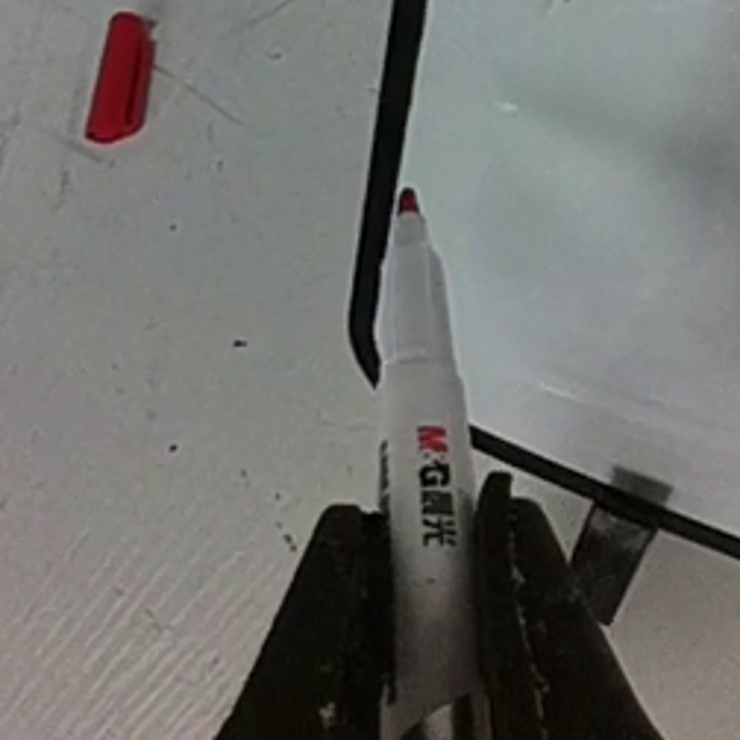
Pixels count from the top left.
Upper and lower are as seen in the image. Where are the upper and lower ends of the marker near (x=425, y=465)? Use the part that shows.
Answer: (x=411, y=191) and (x=441, y=739)
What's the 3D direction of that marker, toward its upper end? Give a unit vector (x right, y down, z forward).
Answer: [0.01, -0.66, 0.75]
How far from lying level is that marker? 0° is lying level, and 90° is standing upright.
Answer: 34 degrees
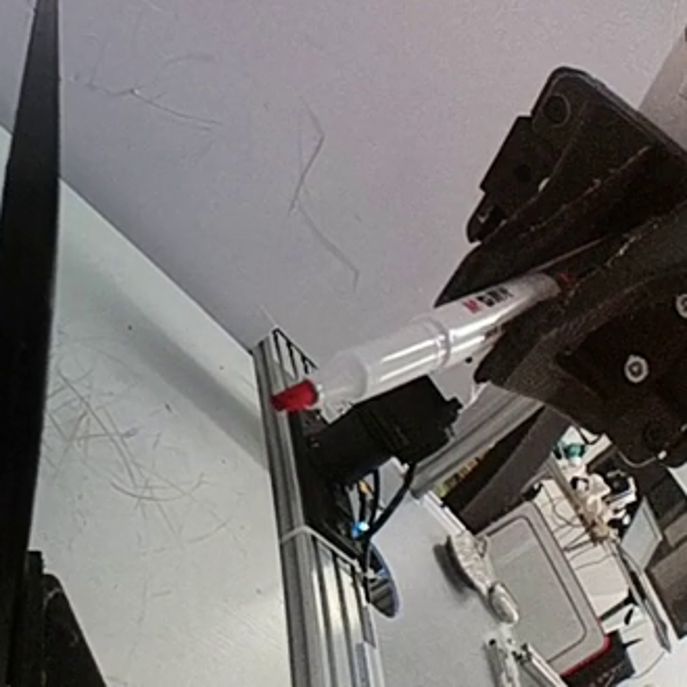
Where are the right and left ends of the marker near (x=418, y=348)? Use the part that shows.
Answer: (x=558, y=277) and (x=275, y=411)
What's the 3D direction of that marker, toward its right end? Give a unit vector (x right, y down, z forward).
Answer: [0.69, -0.26, 0.67]
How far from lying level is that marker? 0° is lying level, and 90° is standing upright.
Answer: 35 degrees
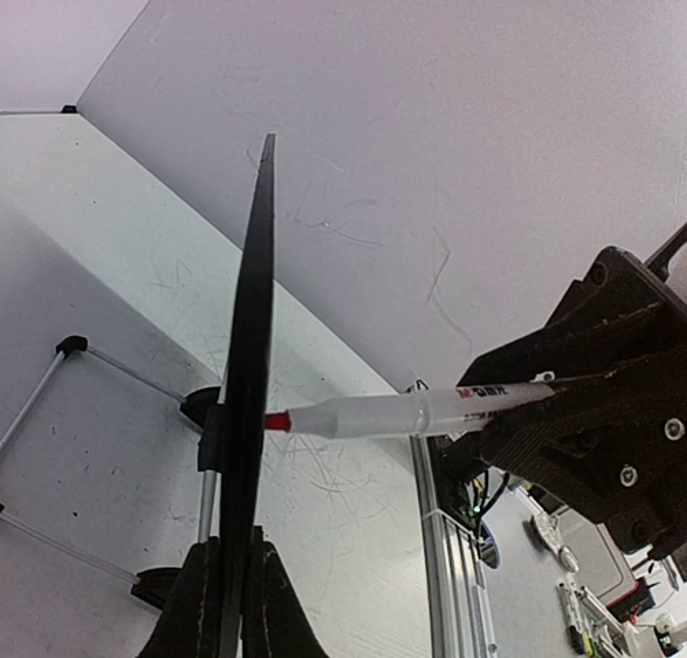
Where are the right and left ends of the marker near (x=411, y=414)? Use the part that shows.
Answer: (x=555, y=394) and (x=266, y=426)
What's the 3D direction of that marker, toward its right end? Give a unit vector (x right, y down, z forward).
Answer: [0.90, -0.01, 0.43]
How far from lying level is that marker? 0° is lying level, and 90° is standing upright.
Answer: 31 degrees
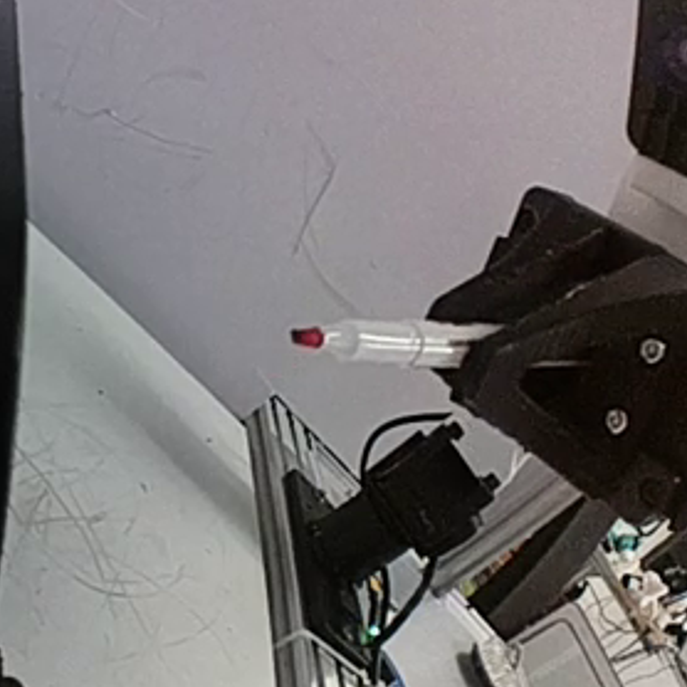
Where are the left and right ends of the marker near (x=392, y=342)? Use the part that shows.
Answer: (x=290, y=338) and (x=494, y=345)
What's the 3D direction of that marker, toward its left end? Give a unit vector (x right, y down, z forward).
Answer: [-0.72, -0.03, -0.69]
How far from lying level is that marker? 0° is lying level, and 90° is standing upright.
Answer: 25 degrees
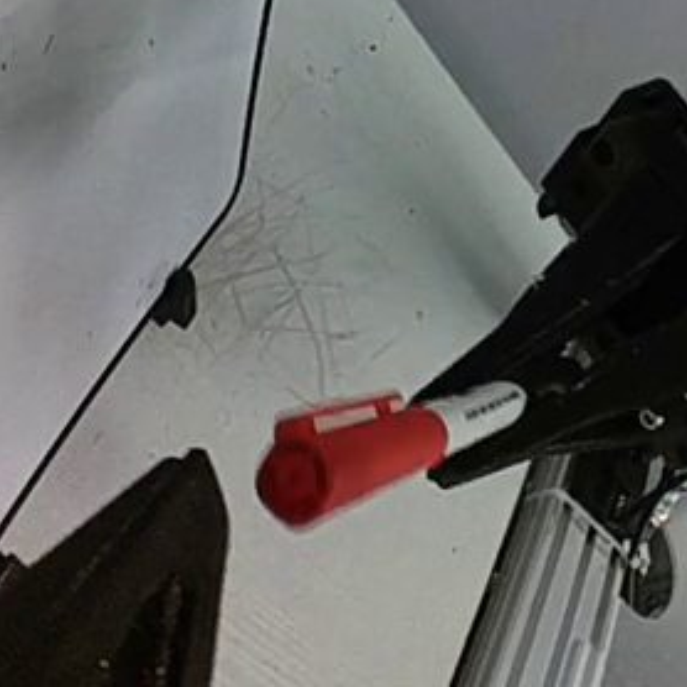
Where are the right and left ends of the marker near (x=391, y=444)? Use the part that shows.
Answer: (x=526, y=397) and (x=255, y=485)
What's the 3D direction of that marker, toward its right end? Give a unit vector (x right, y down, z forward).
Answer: [0.52, -0.05, 0.85]
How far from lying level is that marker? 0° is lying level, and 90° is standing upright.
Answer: 14 degrees
